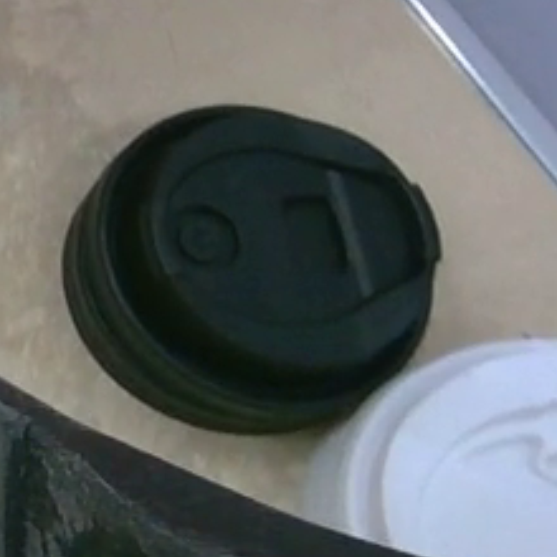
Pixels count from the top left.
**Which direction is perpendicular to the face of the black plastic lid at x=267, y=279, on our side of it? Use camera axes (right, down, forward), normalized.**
x=0.45, y=-0.34, z=-0.83

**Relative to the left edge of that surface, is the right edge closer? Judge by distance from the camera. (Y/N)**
N

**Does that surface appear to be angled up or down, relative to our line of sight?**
Up.

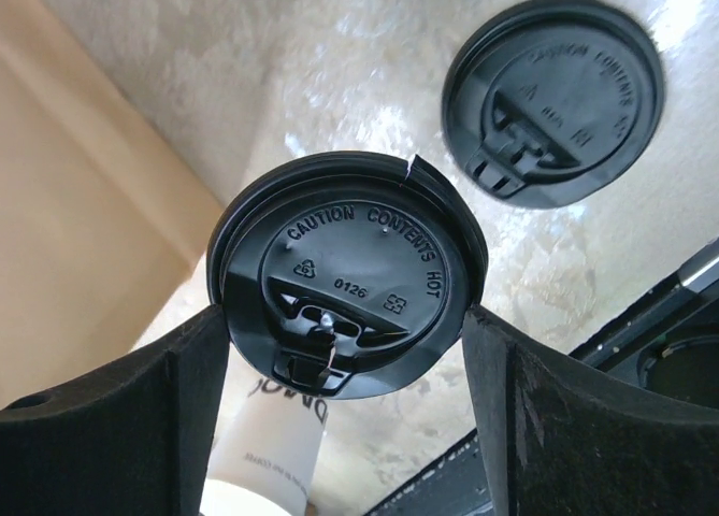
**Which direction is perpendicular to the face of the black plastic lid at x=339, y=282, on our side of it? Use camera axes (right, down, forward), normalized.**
x=-0.04, y=0.43, z=-0.90

